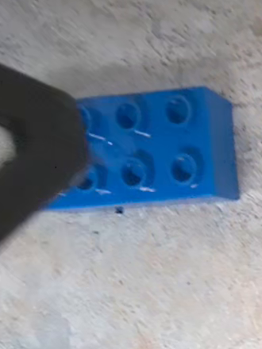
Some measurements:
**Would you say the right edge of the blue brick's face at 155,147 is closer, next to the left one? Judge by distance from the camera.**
Yes.

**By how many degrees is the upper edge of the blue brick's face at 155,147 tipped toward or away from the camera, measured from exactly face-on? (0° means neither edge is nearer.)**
4 degrees away from the camera.

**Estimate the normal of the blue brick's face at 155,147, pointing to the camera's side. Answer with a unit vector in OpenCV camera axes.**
[-0.55, -0.02, -0.84]

